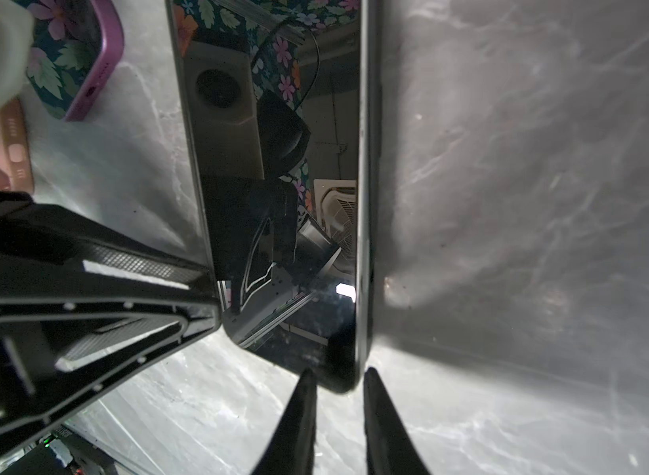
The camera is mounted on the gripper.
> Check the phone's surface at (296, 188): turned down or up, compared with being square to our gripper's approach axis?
Up
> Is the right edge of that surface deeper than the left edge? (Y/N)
N
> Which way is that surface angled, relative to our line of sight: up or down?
Down
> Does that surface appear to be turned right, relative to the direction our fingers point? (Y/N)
N
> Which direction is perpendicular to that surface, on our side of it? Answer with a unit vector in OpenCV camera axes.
[-0.44, 0.27, -0.86]
